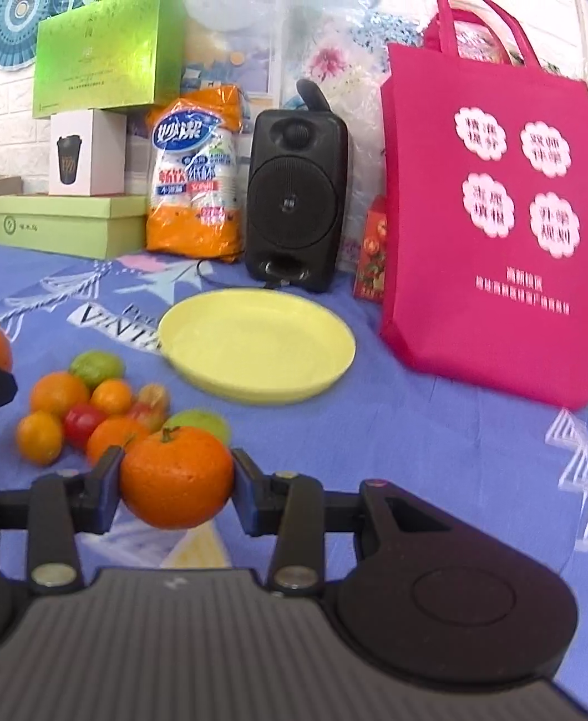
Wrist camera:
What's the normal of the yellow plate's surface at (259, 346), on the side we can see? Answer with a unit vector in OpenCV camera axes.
[0.17, -0.83, -0.52]

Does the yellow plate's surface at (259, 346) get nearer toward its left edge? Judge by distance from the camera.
Yes

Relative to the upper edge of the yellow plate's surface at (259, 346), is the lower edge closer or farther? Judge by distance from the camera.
Closer

